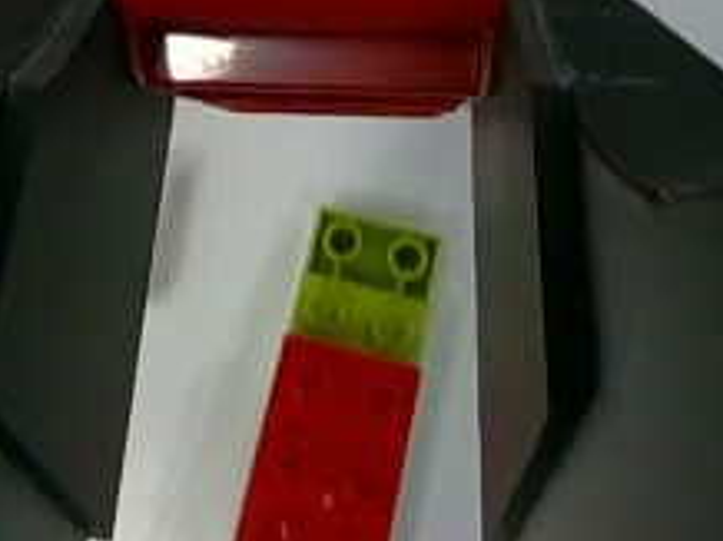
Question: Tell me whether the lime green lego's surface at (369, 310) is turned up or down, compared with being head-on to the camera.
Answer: Up

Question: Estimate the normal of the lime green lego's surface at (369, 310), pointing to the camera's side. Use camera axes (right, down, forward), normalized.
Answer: [0.03, -0.31, -0.95]

